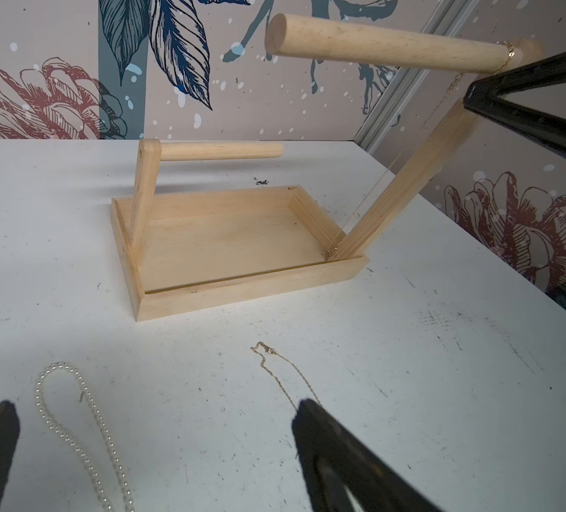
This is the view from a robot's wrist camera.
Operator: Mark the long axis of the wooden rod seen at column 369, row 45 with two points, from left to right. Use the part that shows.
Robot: column 265, row 34 and column 506, row 61
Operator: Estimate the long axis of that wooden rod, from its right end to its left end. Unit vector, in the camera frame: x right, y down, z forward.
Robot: (-0.75, 0.12, -0.65)
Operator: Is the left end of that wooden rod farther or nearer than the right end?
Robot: nearer
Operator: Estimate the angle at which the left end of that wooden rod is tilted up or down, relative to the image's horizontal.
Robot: 6° up
